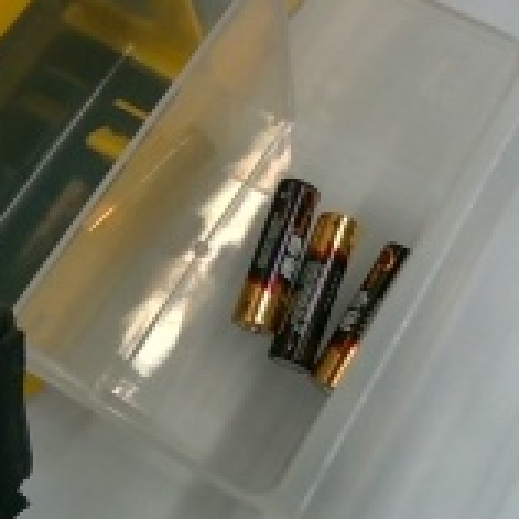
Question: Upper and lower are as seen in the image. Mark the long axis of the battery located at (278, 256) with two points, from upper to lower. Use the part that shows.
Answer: (300, 179) and (256, 331)

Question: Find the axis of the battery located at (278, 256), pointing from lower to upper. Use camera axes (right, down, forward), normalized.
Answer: [0.27, -0.91, 0.31]

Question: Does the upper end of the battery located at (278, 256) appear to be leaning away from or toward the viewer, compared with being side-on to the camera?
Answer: away

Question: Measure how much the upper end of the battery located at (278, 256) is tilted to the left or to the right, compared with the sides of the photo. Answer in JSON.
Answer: {"direction": "right", "degrees": 16}

